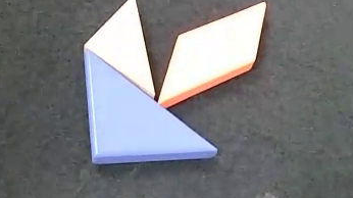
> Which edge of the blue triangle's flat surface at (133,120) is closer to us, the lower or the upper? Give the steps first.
Normal (right, down, forward): [0.19, -0.50, -0.84]
Result: lower
